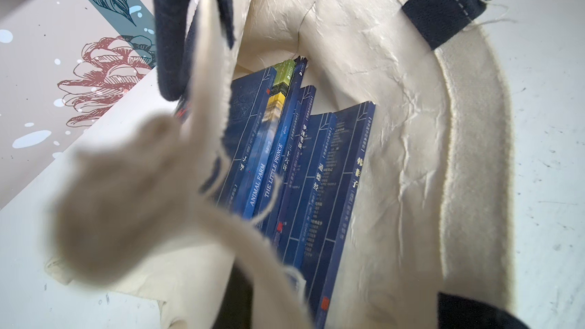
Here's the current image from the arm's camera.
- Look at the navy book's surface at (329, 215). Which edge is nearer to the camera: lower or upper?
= lower
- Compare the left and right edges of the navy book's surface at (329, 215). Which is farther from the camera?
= left
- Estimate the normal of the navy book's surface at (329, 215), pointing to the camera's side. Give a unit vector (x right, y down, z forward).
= (-0.46, -0.41, -0.78)
